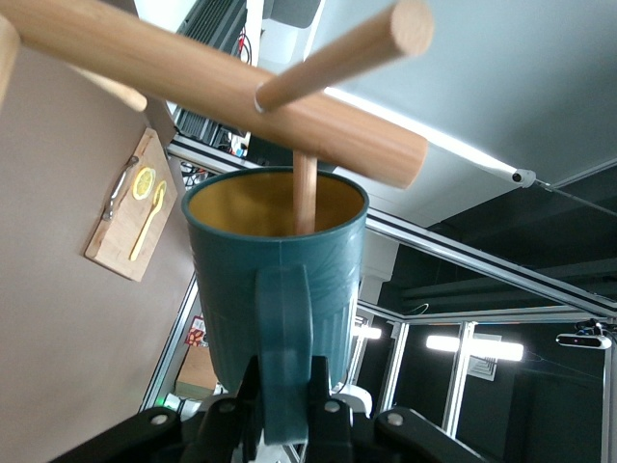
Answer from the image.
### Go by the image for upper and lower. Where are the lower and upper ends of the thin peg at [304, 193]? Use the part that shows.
[305, 234] and [304, 150]

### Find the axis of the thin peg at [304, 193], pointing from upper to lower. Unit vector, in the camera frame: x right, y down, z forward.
[0.01, 0.90, 0.44]

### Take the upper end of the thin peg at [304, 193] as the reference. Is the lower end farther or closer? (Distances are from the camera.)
Farther.

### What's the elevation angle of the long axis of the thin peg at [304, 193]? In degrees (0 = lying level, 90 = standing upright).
22°.

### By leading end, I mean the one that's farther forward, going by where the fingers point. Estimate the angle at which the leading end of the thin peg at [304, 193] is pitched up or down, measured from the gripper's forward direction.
Down by 68°.

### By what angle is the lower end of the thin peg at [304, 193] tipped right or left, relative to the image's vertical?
Right by 1°.

